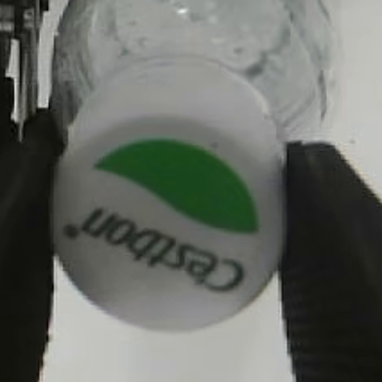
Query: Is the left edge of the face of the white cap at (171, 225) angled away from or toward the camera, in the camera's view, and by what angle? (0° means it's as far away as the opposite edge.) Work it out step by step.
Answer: Normal (right, down, forward): (-0.08, 0.43, -0.90)
Result: 7° away
